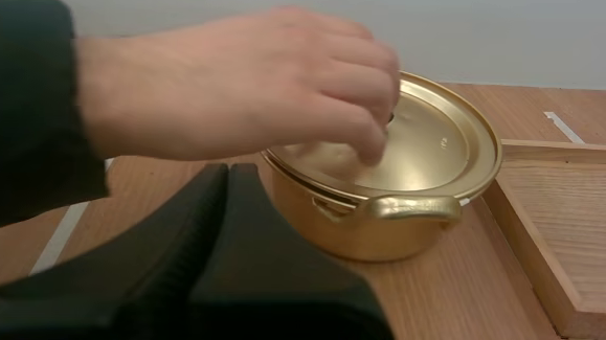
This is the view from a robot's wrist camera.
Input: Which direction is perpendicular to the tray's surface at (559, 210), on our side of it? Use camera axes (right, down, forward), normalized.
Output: x=0.08, y=-0.75, z=-0.65
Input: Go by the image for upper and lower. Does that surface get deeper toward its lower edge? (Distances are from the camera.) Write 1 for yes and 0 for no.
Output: 0
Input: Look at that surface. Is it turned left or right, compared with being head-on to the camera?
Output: Right.
